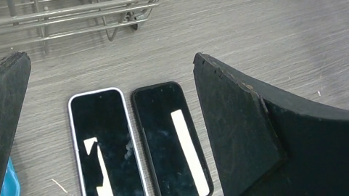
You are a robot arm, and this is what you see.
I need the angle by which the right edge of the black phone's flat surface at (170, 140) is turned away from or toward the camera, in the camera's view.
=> Away by 21 degrees
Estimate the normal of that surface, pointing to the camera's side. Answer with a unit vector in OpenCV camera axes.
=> (0.37, -0.22, -0.90)
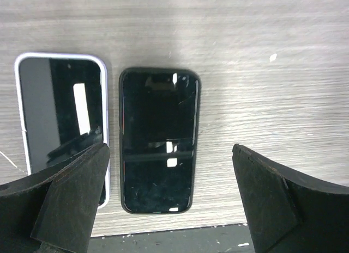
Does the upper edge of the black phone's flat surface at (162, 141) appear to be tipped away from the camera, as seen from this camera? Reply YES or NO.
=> NO
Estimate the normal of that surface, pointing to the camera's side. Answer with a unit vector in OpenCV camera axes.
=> (0.10, 0.25, -0.96)
